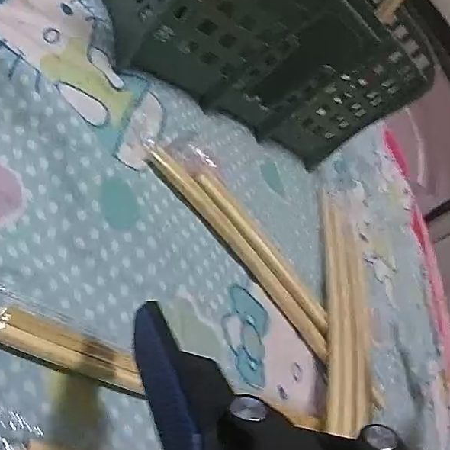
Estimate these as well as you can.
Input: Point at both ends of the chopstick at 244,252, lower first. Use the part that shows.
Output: 329,357 and 151,150
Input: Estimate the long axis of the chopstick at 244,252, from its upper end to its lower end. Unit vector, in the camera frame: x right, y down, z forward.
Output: [0.64, 0.70, 0.32]
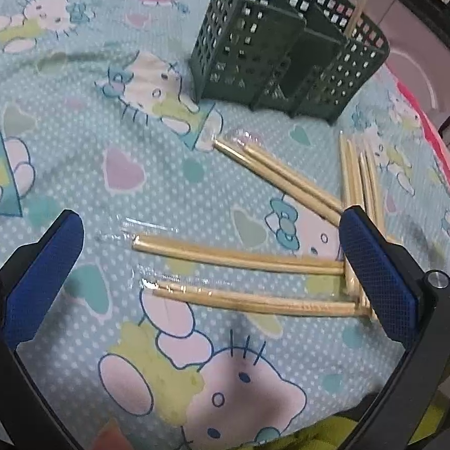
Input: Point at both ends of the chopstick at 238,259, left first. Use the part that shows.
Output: 132,240 and 344,267
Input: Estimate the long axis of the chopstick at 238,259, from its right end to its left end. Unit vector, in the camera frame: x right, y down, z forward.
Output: [-0.92, -0.17, -0.34]
